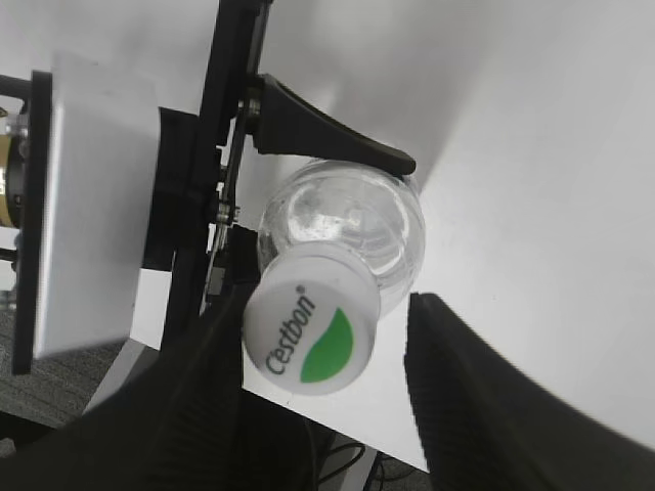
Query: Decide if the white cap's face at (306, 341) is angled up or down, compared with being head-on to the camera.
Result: Down
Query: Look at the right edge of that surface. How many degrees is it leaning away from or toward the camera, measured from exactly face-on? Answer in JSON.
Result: {"direction": "toward", "degrees": 8}
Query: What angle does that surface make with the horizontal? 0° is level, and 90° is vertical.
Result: 6°
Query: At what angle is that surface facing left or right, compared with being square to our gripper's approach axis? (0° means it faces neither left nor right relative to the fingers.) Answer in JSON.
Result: {"direction": "left", "degrees": 7}
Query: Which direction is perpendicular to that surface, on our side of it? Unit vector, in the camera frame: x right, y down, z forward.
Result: x=-0.09, y=0.24, z=-0.97
